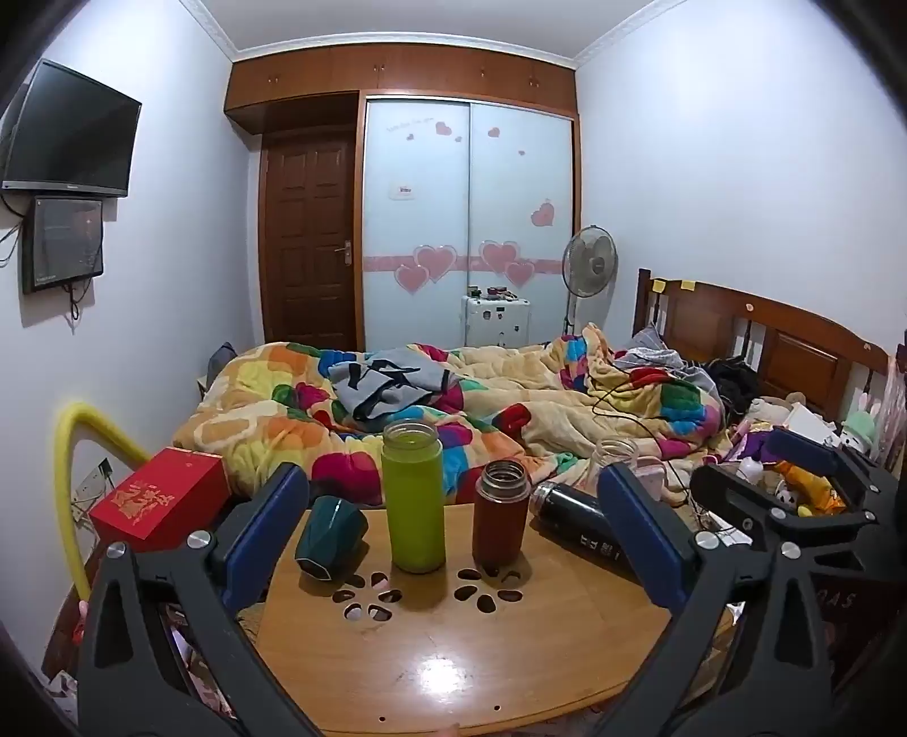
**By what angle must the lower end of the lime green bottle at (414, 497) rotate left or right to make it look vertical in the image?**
Turn it left by 5 degrees.

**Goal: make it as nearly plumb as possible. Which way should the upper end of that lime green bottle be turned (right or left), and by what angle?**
Turn it right by 1 degree.

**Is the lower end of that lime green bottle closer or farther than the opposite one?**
Farther.

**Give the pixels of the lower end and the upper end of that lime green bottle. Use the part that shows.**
(421, 573) and (408, 420)

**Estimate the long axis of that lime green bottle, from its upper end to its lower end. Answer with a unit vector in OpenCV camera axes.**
x=0.01, y=0.97, z=0.25

